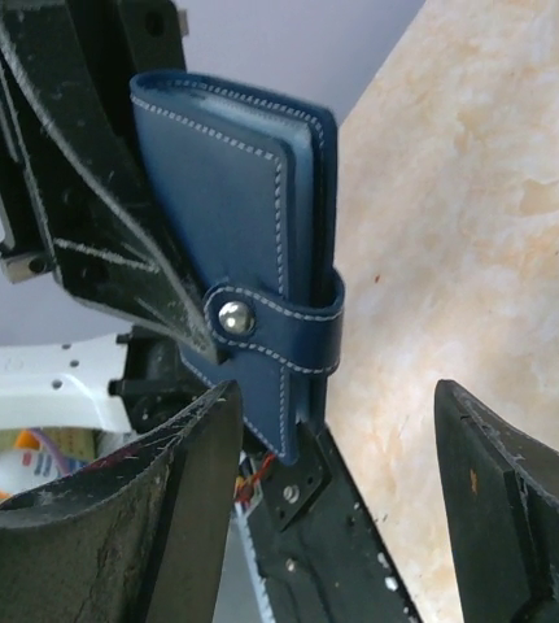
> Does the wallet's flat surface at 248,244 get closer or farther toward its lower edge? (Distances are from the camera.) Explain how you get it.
Normal (right, down, forward): [-0.76, 0.35, -0.55]
Result: Farther.
